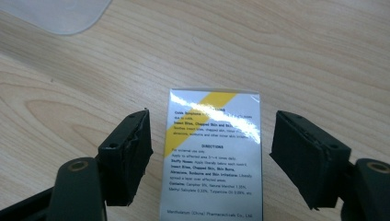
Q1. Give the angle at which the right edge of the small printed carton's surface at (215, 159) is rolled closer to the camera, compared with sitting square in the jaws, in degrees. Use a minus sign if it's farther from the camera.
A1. 2

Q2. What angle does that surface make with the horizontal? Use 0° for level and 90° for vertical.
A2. 3 degrees

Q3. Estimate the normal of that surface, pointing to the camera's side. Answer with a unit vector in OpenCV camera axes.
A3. [-0.02, -0.19, -0.98]

